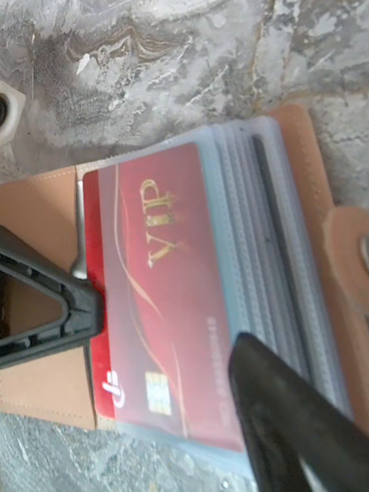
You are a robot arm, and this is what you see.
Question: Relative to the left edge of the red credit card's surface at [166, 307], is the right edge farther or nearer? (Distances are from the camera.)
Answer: nearer

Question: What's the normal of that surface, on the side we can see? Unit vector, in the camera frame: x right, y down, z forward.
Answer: [-0.60, 0.02, -0.80]

